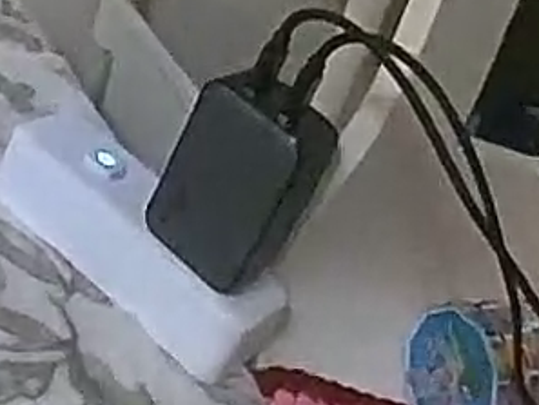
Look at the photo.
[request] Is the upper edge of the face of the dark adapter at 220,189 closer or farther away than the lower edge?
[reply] Closer
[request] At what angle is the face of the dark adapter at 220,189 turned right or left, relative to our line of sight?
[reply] Left by 26 degrees
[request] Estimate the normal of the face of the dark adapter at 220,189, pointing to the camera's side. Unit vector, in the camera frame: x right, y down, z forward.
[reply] x=-0.39, y=0.25, z=-0.89
